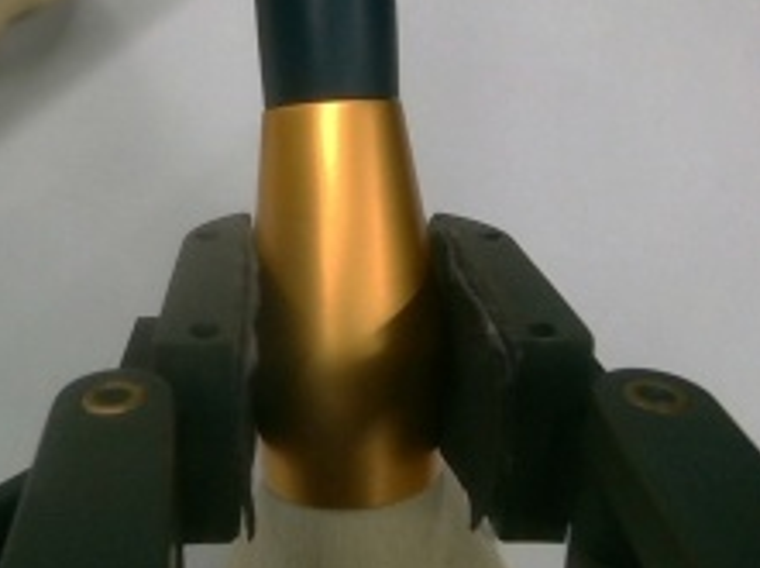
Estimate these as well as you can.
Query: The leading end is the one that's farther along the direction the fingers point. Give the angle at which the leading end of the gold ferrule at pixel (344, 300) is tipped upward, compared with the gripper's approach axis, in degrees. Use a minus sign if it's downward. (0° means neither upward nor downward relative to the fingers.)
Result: 69
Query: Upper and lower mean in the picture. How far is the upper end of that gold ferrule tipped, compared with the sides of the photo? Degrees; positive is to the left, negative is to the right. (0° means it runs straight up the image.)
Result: 2
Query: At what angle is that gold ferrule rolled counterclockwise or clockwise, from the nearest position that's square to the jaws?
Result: 2 degrees CCW
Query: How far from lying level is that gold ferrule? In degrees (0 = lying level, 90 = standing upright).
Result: 21 degrees
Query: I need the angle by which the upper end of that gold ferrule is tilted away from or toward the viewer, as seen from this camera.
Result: 2 degrees toward
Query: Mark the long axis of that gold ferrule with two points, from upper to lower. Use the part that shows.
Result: (336, 103) and (353, 507)
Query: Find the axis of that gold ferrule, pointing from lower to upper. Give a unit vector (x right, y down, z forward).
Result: (-0.04, -1.00, -0.01)
